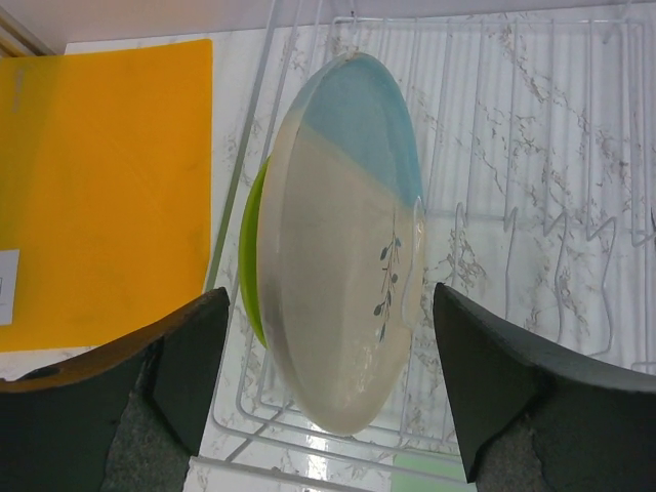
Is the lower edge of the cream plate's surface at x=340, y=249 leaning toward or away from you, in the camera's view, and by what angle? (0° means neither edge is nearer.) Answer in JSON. {"direction": "away", "degrees": 7}
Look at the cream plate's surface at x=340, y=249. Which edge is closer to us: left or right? the left edge
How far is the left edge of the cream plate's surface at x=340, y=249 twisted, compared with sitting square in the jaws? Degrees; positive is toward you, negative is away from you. 64
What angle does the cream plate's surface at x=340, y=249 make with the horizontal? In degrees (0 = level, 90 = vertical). 73 deg
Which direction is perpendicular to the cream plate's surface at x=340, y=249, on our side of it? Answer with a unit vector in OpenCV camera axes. [0.89, 0.04, -0.45]
